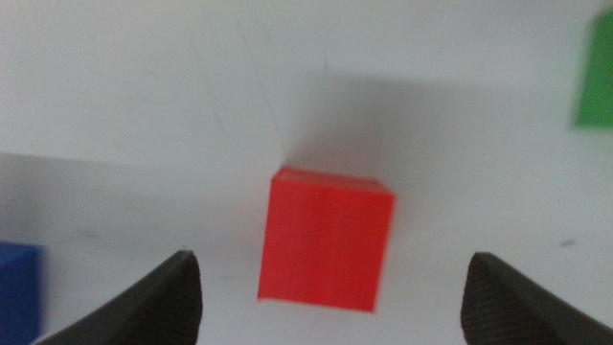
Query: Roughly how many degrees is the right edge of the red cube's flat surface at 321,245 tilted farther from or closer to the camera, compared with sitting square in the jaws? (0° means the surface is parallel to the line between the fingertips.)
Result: 3° farther
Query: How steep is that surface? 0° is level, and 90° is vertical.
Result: 4°
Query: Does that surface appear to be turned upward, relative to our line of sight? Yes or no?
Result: no
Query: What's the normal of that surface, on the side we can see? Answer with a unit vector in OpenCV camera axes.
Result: [0.05, 0.16, -0.99]
